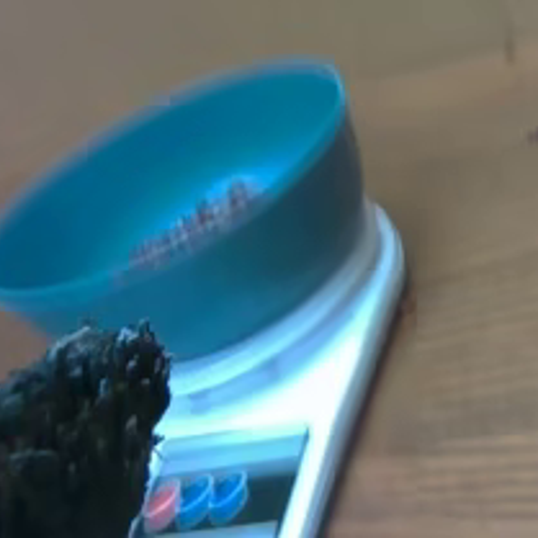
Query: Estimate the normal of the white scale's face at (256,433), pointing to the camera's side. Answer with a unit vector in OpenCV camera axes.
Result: (-0.45, -0.69, -0.57)
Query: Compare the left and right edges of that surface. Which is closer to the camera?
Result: The right edge
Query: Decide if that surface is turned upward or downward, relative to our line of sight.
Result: Upward
